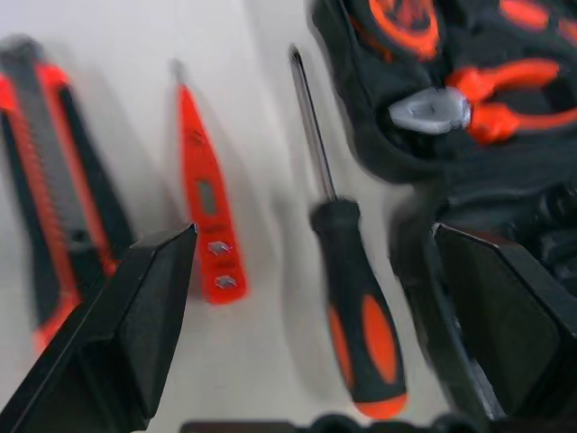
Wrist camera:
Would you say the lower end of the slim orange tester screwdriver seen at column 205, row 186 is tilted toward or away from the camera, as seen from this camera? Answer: toward
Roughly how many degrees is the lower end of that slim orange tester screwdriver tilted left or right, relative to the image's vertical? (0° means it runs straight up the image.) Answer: 13° right
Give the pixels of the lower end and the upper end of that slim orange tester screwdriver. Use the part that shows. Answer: column 231, row 302 and column 177, row 60
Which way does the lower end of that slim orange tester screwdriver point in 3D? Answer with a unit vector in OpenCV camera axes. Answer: [0.27, 0.92, -0.29]
